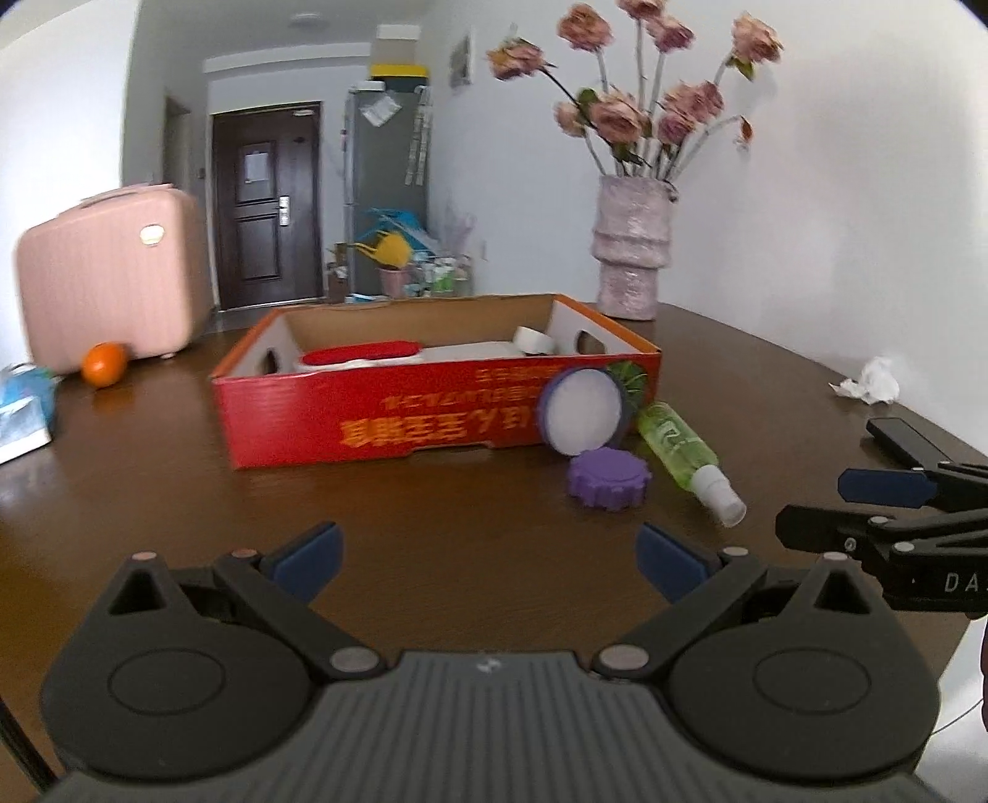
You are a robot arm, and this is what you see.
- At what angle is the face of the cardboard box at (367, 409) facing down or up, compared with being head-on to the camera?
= down by 27°
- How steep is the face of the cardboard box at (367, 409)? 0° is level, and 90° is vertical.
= 87°
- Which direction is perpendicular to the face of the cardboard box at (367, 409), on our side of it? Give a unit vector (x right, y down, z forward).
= (0.24, 0.45, -0.86)
